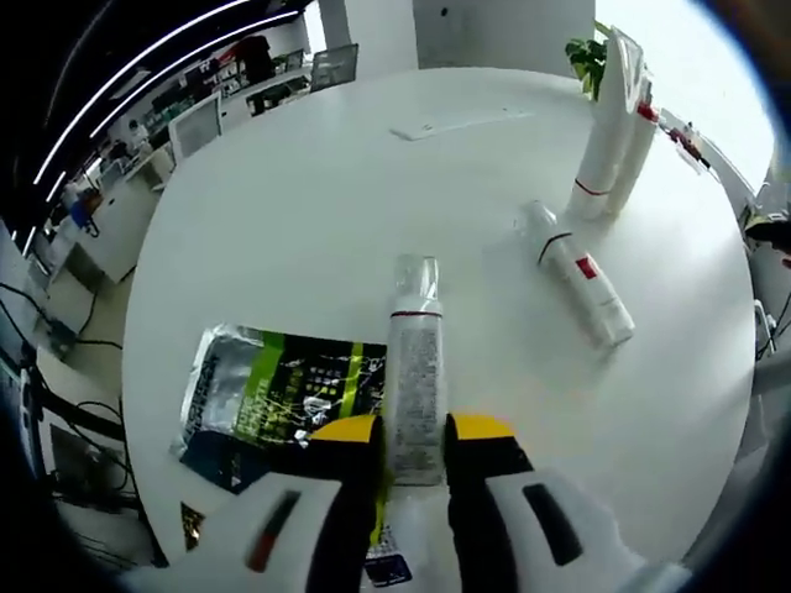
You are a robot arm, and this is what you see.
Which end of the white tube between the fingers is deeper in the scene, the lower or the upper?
upper

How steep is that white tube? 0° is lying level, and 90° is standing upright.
3 degrees

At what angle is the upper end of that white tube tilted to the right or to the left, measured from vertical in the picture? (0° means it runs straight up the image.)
right by 2 degrees

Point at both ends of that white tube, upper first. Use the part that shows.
(417, 256) and (411, 485)

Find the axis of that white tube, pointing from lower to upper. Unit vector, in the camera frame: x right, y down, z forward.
x=0.06, y=-0.82, z=0.57

